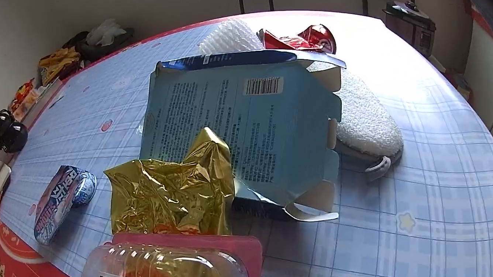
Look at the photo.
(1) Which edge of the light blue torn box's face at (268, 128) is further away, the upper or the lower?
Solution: the upper edge
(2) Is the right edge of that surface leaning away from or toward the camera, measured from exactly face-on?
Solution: toward the camera
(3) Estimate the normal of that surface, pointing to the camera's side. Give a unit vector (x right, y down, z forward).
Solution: (-0.34, -0.32, -0.89)
